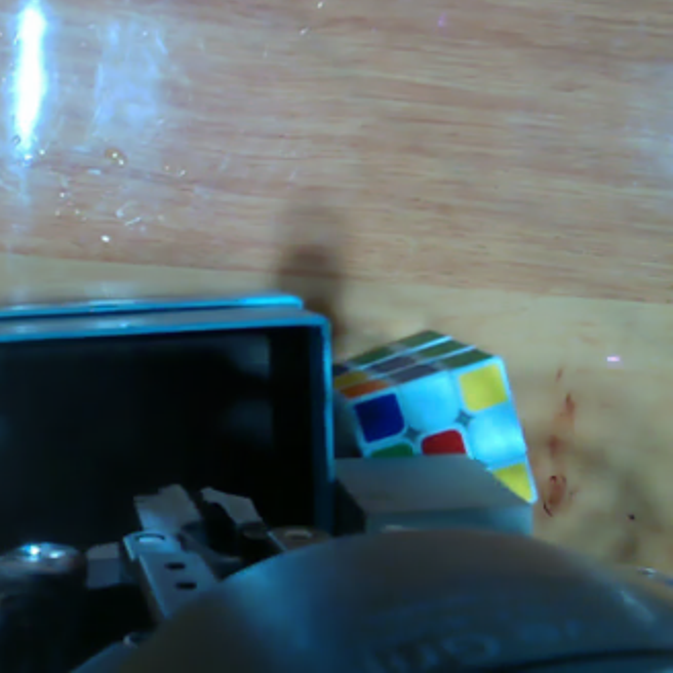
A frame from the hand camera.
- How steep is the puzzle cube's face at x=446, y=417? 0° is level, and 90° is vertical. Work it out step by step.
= Normal (right, down, forward): x=0.29, y=0.13, z=-0.95
Up: x=0.30, y=0.15, z=-0.94
Result: 2°
